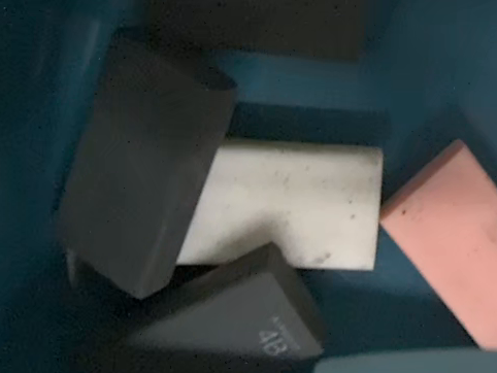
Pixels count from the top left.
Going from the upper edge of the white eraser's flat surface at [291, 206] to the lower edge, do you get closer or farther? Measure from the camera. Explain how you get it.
Normal (right, down, forward): x=-0.08, y=0.26, z=-0.96
Result: farther

